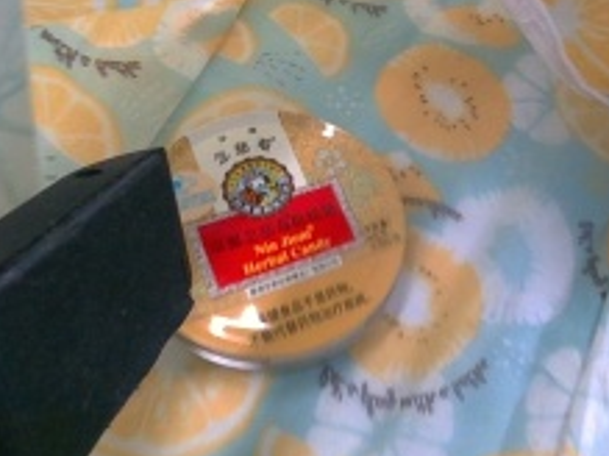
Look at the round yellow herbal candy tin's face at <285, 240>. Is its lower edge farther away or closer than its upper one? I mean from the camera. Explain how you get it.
Normal (right, down, forward): [0.01, -0.42, -0.91]
Result: closer
